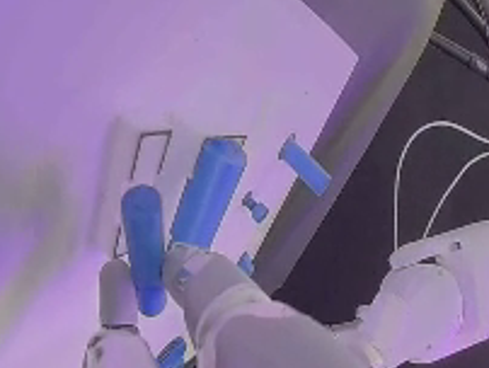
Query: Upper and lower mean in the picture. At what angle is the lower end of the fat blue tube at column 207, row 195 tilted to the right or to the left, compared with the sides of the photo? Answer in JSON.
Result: {"direction": "left", "degrees": 28}
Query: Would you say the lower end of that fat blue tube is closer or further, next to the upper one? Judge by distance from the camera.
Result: Further
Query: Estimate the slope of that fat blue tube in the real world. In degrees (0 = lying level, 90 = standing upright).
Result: 4°
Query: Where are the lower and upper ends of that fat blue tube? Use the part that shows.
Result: column 179, row 248 and column 236, row 142
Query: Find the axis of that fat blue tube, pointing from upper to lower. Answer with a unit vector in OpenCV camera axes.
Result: (-0.57, 0.78, 0.24)
